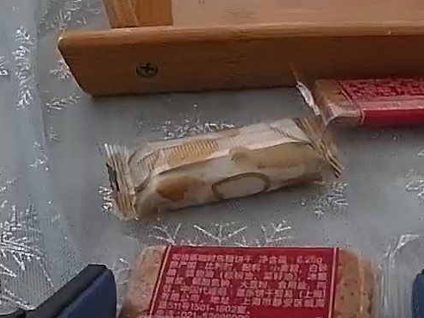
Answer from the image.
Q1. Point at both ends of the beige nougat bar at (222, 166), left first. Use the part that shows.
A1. (110, 189) and (334, 142)

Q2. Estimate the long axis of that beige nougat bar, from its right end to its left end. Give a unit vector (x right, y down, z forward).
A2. x=-0.96, y=0.20, z=-0.18

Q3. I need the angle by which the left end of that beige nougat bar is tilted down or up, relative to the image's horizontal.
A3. 12 deg down.

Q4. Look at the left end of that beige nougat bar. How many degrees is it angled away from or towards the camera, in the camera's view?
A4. 11 deg towards.

